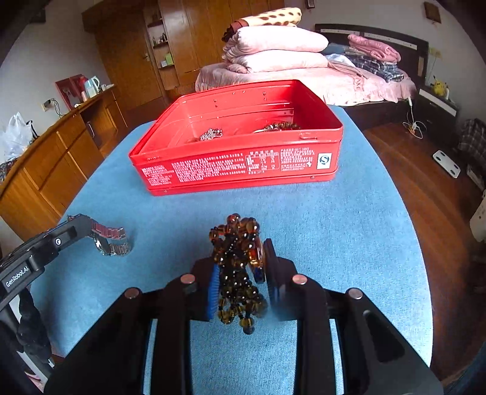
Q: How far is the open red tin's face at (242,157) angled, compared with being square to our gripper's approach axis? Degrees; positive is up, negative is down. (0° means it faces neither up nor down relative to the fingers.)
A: -33
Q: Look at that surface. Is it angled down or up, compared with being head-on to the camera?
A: Down
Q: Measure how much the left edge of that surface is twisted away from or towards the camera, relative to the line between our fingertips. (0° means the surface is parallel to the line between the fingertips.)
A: 2° away
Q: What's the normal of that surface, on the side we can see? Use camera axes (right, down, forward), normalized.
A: (-0.03, 0.74, -0.68)
